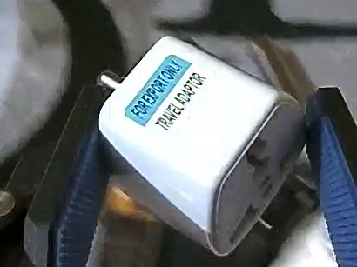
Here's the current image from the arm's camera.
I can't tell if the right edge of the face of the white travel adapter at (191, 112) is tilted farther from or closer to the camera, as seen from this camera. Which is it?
Closer
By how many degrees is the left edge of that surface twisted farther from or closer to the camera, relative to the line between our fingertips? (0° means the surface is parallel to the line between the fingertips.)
Farther by 7°
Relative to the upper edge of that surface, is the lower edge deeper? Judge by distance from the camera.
No
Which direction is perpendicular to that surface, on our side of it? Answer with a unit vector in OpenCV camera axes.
x=-0.16, y=-0.37, z=-0.92
